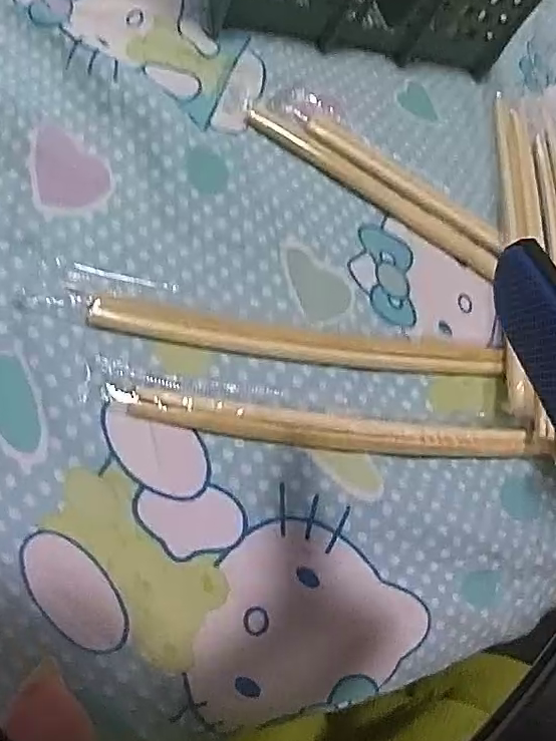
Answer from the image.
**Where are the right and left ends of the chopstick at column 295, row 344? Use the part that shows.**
column 505, row 361 and column 87, row 307

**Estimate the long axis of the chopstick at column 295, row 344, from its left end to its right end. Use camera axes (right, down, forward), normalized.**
x=0.92, y=0.12, z=0.38

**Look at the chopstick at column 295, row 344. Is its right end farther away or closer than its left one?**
farther away

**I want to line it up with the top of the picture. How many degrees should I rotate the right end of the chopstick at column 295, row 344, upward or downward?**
turn it upward by 7°

